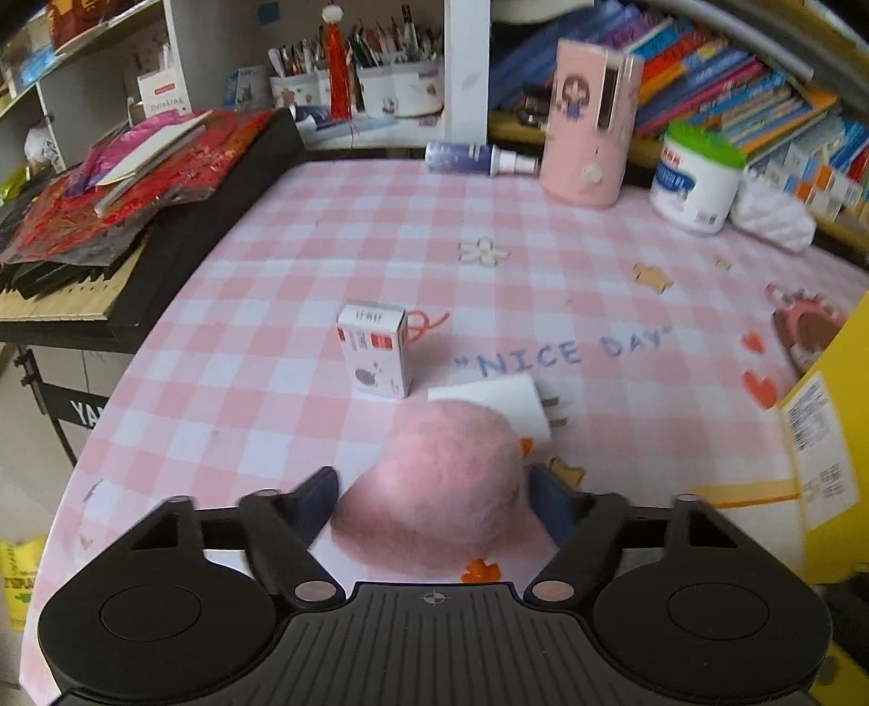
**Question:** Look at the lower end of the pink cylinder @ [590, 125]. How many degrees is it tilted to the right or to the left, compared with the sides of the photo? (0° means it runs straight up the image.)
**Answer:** 9 deg left

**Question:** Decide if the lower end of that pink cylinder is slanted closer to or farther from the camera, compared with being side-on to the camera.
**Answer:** farther

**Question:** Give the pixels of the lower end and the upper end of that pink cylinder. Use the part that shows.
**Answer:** [576, 204] and [601, 46]

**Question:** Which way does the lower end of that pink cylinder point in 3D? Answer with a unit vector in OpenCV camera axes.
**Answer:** x=0.02, y=0.66, z=0.75

